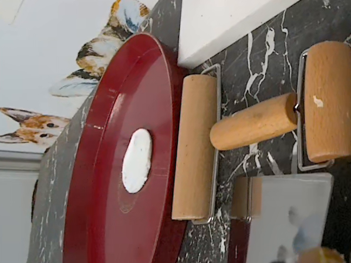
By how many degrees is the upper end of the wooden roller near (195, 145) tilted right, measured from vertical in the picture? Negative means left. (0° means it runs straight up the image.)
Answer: 3
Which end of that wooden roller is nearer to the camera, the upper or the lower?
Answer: lower
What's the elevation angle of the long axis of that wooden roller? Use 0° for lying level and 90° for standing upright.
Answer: 0 degrees
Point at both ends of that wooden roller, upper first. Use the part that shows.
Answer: (199, 74) and (191, 221)
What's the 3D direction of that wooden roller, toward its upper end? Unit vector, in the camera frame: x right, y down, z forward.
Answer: [0.04, -0.98, 0.21]
